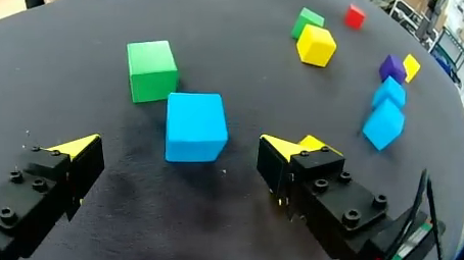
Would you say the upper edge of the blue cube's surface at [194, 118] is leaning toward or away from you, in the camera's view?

away

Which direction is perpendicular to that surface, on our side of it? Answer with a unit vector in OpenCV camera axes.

[0.25, -0.43, -0.86]

